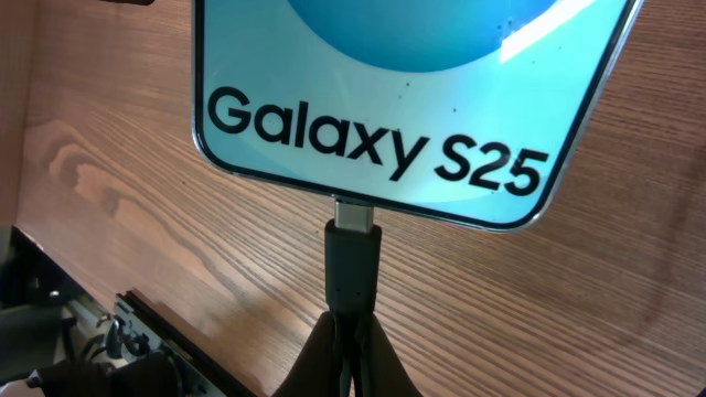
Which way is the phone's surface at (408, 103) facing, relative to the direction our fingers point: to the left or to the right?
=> left
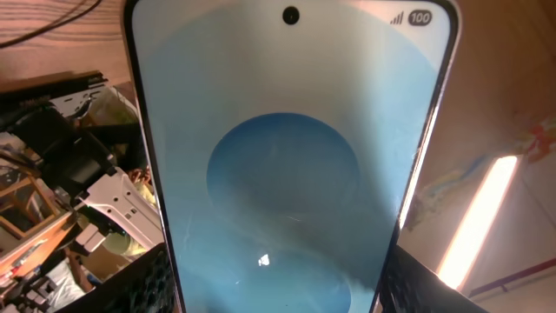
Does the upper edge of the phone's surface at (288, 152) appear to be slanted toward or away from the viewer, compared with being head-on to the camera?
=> toward
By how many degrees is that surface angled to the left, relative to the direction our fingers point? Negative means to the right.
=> 2
